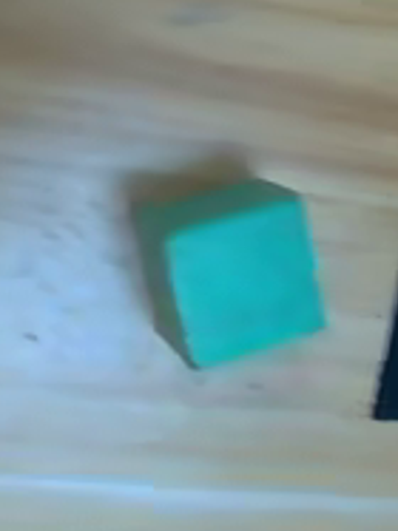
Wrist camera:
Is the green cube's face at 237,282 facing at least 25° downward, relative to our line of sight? No
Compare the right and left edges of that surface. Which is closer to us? Left
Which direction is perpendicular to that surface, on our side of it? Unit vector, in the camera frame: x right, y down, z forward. [0.26, 0.20, -0.94]
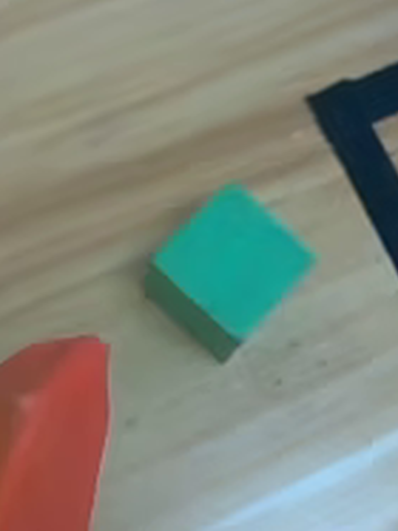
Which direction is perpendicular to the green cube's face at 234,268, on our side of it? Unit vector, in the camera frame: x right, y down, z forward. [0.10, -0.27, -0.96]
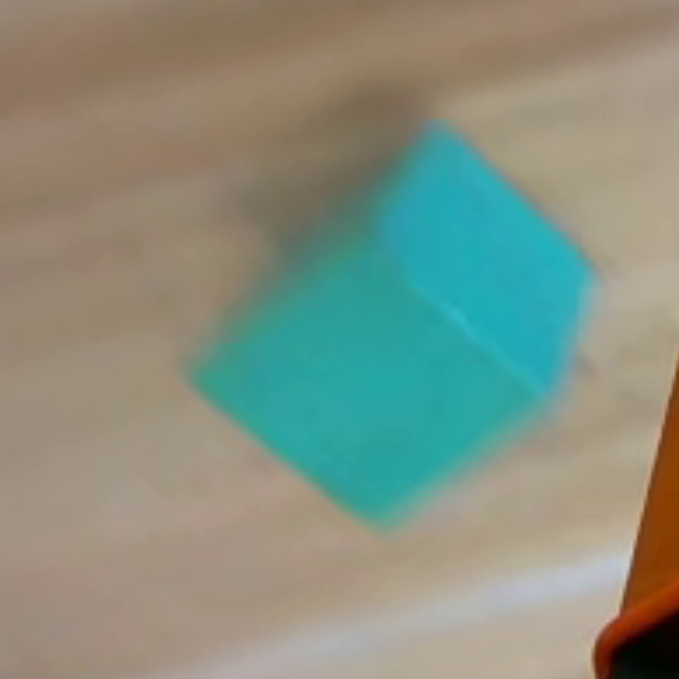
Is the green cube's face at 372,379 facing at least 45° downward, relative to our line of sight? No
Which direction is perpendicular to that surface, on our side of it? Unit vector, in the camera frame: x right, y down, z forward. [-0.28, 0.53, -0.80]
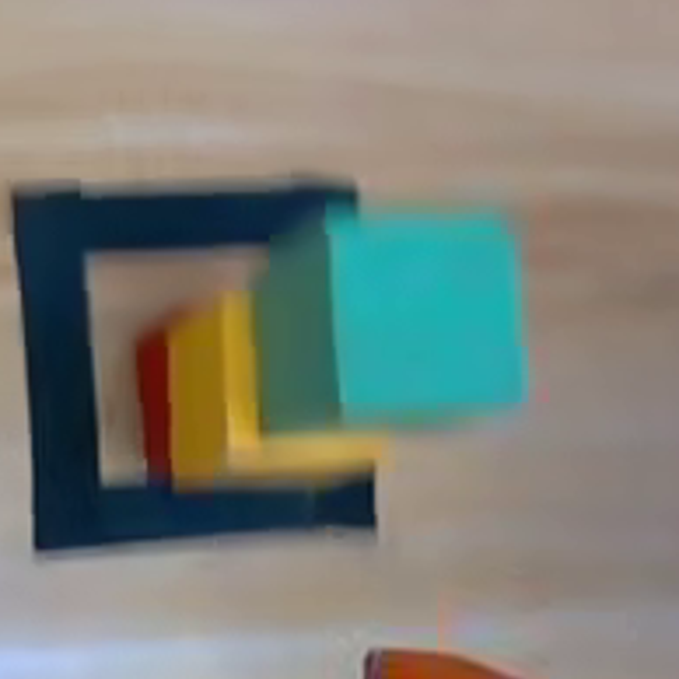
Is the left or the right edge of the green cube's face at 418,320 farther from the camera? Right
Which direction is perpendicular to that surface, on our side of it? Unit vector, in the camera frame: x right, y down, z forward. [0.34, -0.14, -0.93]
